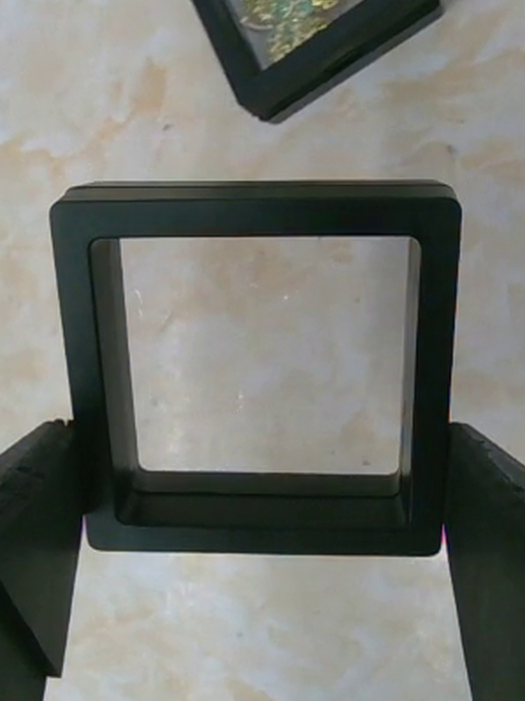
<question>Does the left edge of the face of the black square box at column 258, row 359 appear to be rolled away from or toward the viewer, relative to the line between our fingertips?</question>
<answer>Away.</answer>
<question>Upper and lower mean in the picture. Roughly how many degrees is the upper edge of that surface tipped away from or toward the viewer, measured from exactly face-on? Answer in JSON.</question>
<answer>{"direction": "toward", "degrees": 6}</answer>
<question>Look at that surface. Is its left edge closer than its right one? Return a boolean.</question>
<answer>False</answer>
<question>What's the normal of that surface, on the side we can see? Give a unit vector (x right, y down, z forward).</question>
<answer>[-0.41, 0.09, -0.91]</answer>
